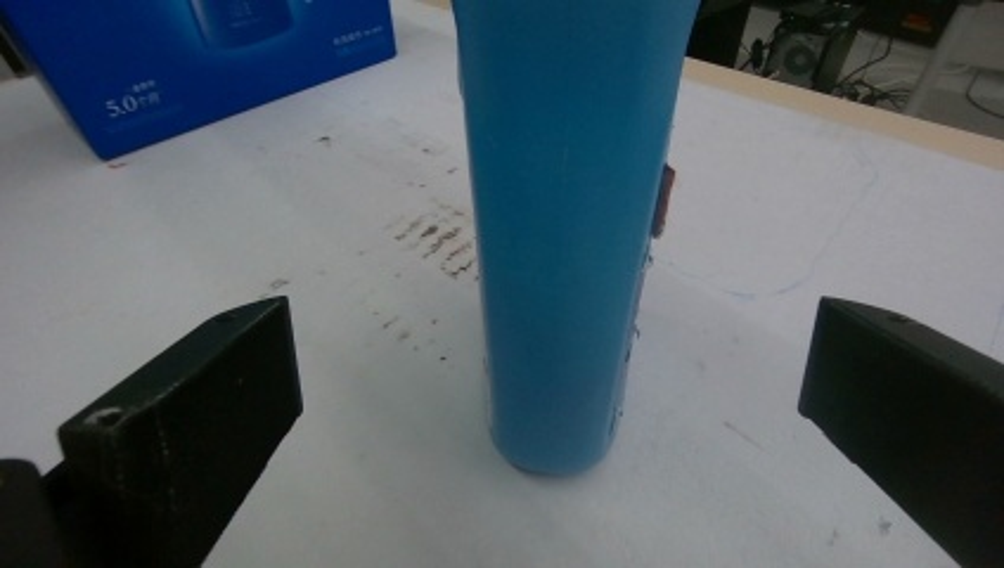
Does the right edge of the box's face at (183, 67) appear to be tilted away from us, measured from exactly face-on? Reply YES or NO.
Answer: YES
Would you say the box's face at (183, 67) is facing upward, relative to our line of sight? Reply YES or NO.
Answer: NO
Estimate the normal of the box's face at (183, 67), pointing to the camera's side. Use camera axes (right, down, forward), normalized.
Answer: (0.70, 0.50, -0.51)
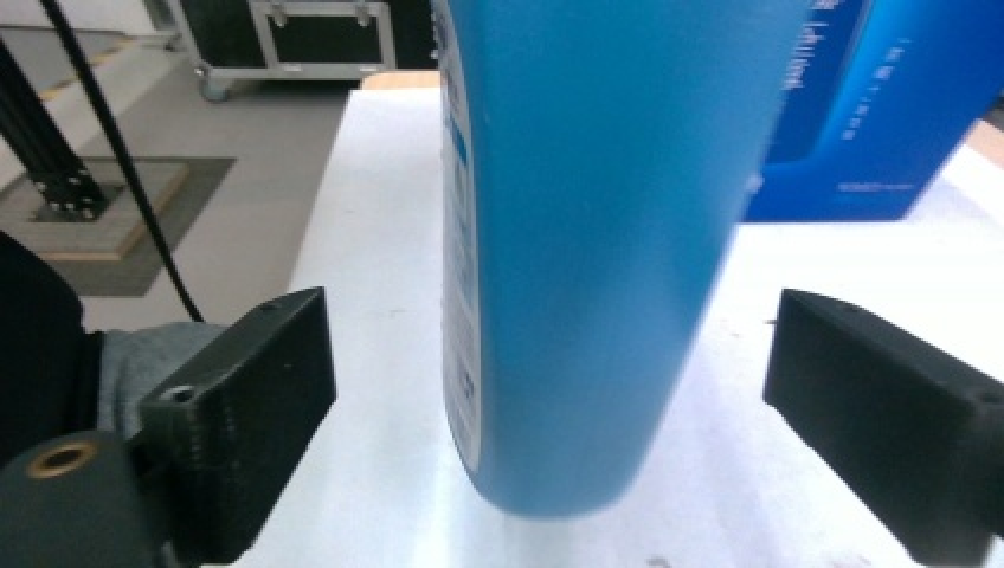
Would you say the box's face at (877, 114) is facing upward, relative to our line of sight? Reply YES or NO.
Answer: NO
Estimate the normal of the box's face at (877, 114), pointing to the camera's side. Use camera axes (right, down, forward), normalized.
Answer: (0.05, 0.72, -0.69)
